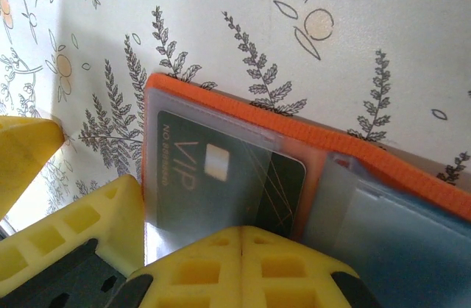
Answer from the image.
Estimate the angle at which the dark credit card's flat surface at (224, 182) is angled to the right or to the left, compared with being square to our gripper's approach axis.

32 degrees to the left

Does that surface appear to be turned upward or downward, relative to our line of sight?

downward

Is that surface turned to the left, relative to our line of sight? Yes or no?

yes

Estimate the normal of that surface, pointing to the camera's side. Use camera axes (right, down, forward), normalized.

x=-0.53, y=0.35, z=-0.77

